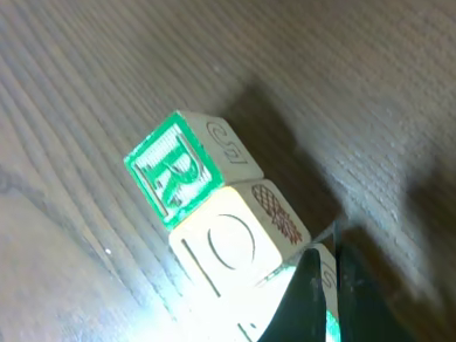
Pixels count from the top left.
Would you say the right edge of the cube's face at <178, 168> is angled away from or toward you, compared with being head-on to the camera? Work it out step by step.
Normal (right, down, forward): [-0.48, 0.03, -0.88]
Result: toward
